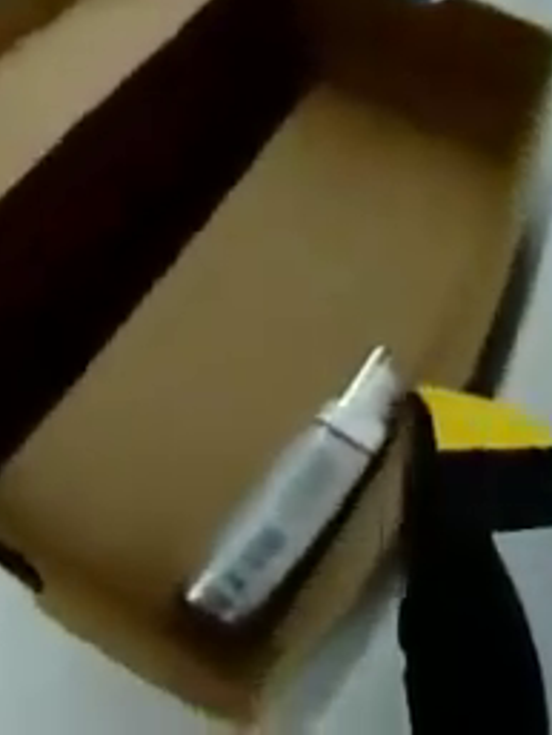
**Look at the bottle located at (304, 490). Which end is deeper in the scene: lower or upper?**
upper

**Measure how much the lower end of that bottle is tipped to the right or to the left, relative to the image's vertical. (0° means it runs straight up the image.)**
38 degrees left

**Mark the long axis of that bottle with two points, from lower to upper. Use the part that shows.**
(199, 613) and (397, 357)

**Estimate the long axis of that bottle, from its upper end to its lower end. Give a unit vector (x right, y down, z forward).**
x=-0.57, y=0.74, z=-0.36

